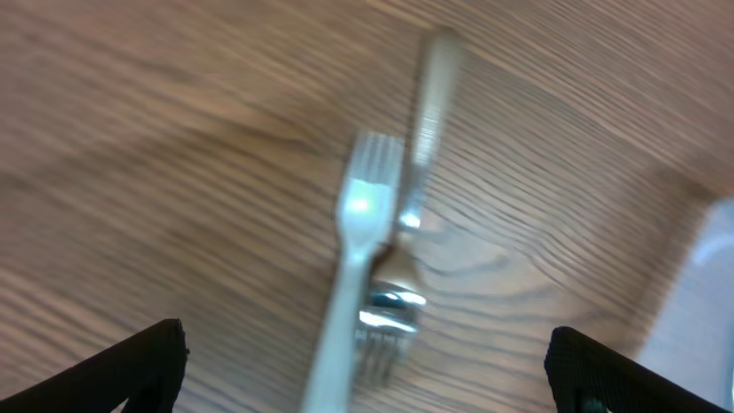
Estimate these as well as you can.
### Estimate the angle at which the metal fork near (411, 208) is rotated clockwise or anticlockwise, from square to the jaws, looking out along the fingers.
13° clockwise

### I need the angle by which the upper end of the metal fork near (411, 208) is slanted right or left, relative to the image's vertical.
11° right

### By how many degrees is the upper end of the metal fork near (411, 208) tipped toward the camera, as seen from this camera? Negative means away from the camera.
-6

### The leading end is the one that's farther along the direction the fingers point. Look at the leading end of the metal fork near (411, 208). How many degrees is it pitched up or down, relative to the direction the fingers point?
60° up

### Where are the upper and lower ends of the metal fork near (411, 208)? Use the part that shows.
(446, 28) and (376, 385)

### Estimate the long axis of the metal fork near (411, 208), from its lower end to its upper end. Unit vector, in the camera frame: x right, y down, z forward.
x=0.20, y=-0.98, z=0.07

